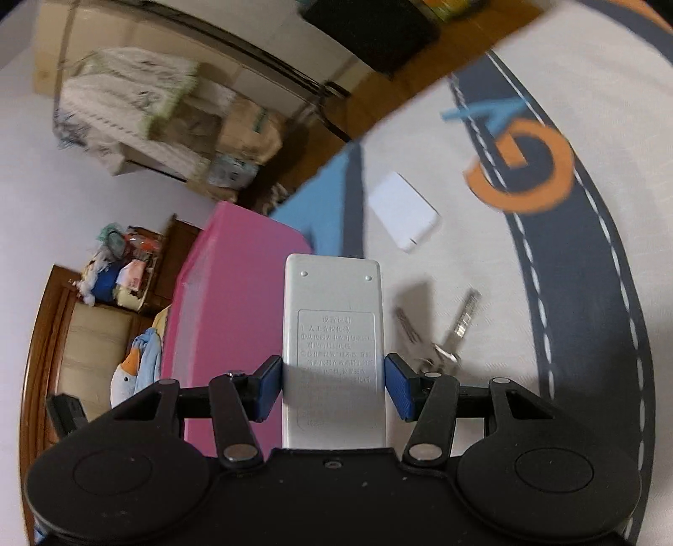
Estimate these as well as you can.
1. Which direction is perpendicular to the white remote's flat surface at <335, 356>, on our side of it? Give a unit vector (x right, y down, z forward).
(0.09, -0.34, -0.94)
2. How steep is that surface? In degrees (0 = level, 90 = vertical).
57°.
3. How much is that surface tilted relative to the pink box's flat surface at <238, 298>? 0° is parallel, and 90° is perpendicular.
34°.
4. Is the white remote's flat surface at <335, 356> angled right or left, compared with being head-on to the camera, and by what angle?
5° right.
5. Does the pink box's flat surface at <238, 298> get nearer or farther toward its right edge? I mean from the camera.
Farther.
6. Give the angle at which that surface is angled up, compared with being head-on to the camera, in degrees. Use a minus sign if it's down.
21
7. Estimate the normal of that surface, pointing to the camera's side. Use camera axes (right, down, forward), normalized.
(0.61, -0.40, -0.68)
